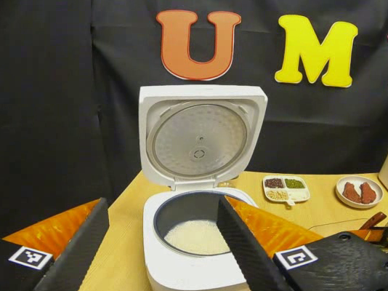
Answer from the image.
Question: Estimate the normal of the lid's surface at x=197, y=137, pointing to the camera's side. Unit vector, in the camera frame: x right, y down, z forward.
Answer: [0.17, 0.62, -0.76]

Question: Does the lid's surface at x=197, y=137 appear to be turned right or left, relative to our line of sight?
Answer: Right.

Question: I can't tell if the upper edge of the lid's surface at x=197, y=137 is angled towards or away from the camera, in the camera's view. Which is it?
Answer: Towards the camera.

